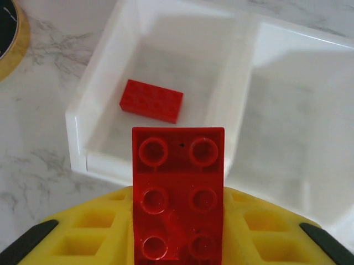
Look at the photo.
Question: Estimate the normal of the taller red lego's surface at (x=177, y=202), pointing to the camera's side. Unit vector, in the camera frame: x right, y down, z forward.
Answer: x=-0.03, y=-0.02, z=-1.00

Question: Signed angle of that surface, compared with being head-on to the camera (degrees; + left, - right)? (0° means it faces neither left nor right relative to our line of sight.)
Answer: 2

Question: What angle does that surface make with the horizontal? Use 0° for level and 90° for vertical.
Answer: 15°.

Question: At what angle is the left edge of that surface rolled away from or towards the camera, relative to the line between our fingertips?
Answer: 1° away.

